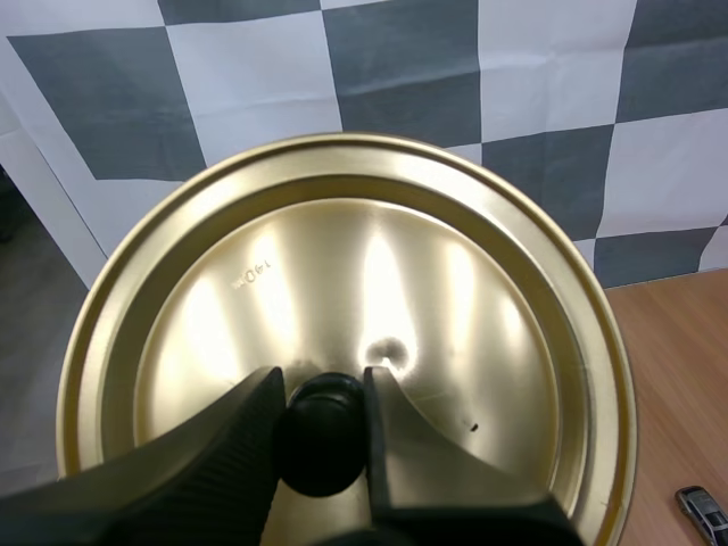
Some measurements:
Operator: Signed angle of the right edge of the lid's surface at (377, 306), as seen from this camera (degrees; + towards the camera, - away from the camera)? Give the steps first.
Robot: Normal (right, down, forward): x=-0.06, y=-0.12, z=-0.99
Result: 2
